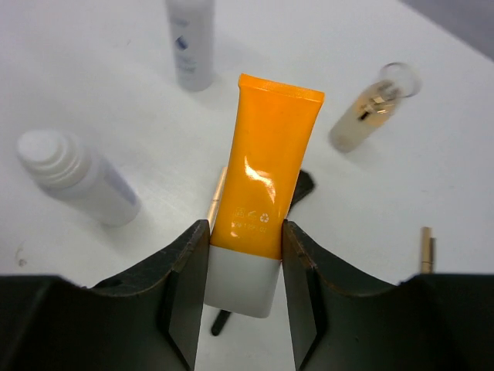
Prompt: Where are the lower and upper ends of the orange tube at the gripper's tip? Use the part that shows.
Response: (240, 256) and (285, 83)

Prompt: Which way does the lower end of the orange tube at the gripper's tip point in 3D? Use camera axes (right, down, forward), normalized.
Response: (-0.25, 0.97, 0.05)

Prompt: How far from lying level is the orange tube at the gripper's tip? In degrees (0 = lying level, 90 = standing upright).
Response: 21°

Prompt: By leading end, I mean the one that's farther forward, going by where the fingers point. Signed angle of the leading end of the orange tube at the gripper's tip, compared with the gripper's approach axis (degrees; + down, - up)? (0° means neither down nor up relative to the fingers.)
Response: -43

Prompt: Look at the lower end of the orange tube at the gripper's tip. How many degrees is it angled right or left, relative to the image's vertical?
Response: Left by 15°

